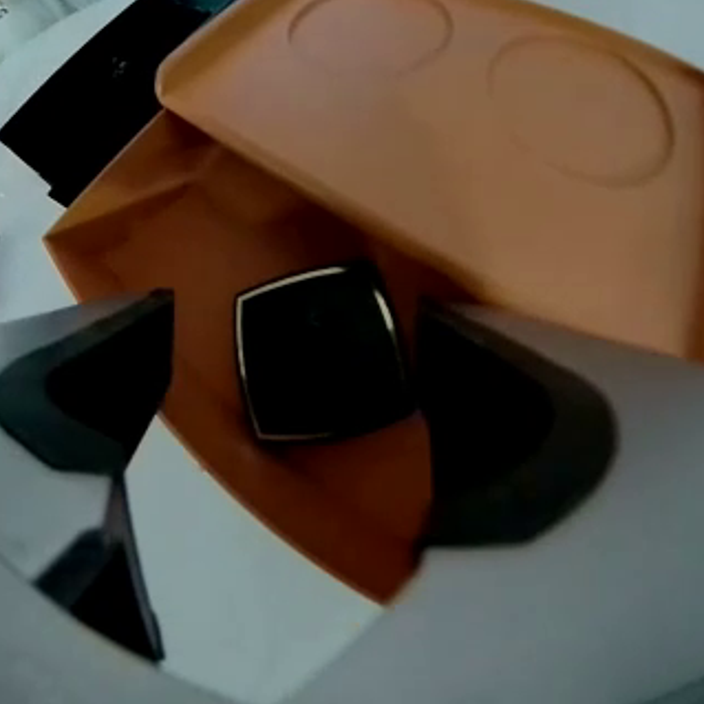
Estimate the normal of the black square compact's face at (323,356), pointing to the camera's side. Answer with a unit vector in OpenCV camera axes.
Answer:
[-0.09, -0.05, -0.99]
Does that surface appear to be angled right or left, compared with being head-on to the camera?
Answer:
Left.
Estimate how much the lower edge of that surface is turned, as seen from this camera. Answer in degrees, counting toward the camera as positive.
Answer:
3
